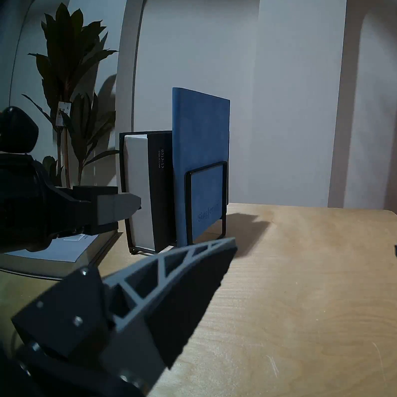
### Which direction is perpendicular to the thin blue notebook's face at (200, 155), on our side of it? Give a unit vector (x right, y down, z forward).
[0.88, 0.12, -0.47]

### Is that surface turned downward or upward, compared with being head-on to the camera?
down

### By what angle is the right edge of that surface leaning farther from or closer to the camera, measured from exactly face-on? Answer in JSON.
{"direction": "farther", "degrees": 61}

